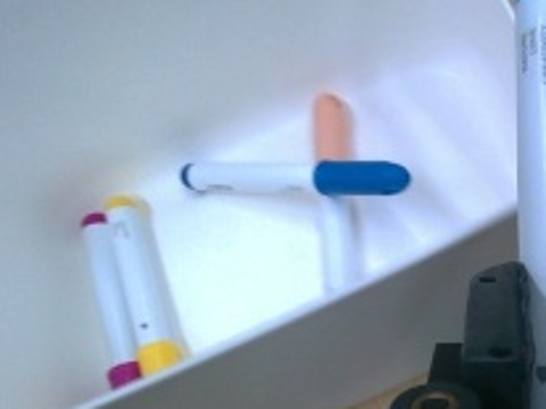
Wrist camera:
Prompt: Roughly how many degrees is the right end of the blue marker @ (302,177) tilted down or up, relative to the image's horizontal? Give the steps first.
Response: Ends: right (410,178); left (181,177)
Result: 0 deg.

